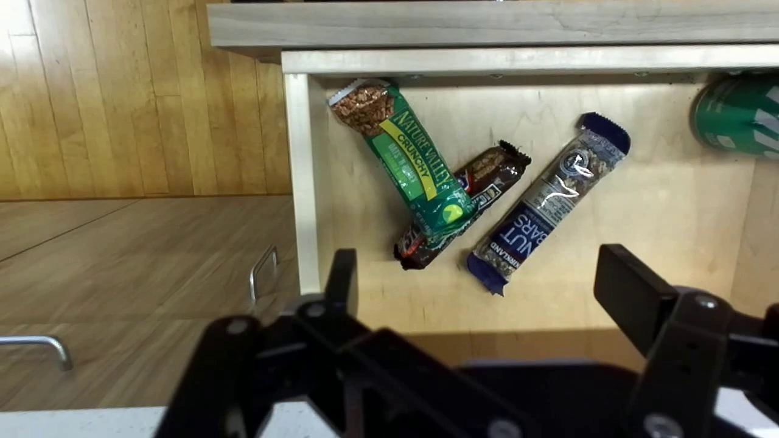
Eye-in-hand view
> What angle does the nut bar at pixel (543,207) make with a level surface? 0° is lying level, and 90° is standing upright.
5 degrees.
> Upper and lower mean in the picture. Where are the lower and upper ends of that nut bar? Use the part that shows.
(479,282) and (615,124)
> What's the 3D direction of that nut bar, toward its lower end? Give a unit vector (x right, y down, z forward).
x=-0.64, y=0.77, z=0.07
